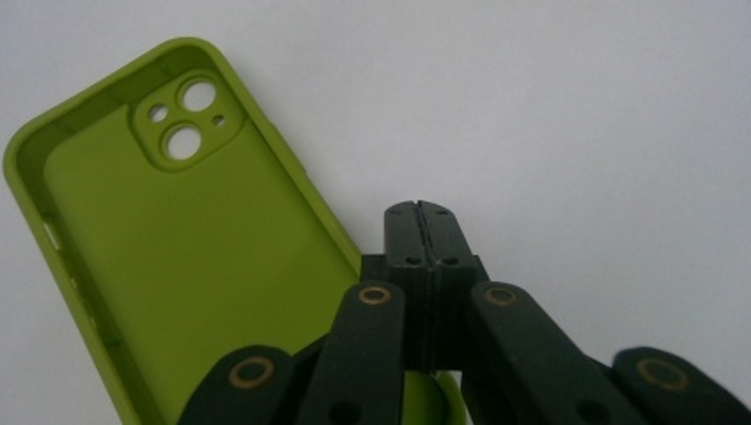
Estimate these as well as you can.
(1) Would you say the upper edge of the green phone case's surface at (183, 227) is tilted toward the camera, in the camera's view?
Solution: No.
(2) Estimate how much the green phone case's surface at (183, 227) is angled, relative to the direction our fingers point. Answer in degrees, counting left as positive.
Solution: 3
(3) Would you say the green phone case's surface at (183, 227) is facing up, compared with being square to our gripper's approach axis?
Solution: Yes.
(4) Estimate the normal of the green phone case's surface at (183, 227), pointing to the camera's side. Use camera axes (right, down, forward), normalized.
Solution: (-0.05, -0.23, -0.97)
